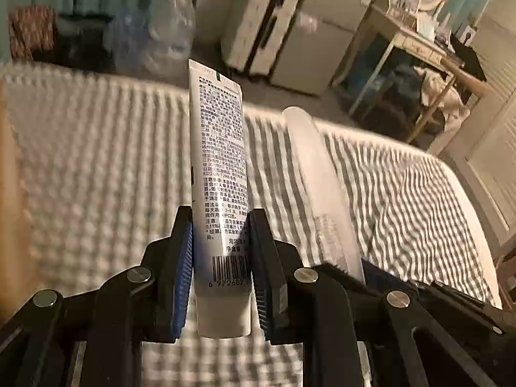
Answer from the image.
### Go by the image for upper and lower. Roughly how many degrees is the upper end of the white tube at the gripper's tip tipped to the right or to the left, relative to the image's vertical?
2 degrees left

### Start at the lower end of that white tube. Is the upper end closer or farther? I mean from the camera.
Farther

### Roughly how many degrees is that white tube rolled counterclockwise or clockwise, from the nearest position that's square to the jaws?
3 degrees CCW

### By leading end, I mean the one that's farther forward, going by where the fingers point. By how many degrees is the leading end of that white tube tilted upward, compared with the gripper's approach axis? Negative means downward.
46

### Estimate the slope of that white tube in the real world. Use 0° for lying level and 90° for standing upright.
15 degrees

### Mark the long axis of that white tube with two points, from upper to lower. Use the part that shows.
column 216, row 59 and column 227, row 337

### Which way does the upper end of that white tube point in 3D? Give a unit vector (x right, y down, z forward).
x=-0.08, y=-0.95, z=0.30

